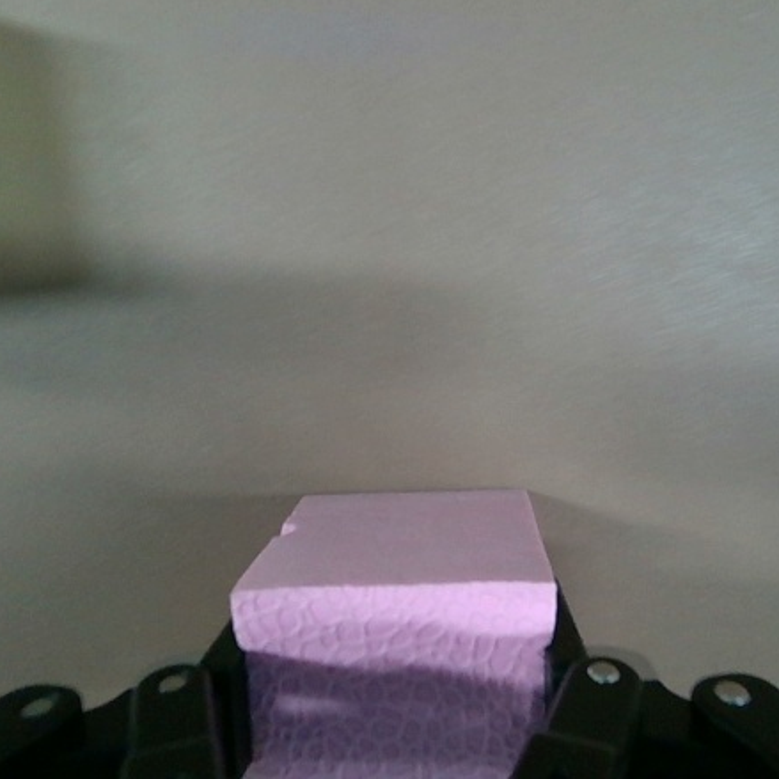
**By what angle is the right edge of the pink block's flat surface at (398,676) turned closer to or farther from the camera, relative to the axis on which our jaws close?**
1 deg closer.

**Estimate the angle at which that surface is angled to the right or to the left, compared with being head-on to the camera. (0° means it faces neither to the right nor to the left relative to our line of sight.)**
5 deg left.

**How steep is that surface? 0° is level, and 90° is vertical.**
1 deg.

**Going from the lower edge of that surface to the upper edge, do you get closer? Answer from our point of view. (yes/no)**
Yes.

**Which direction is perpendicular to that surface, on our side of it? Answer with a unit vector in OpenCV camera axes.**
[-0.09, 0.14, -0.99]

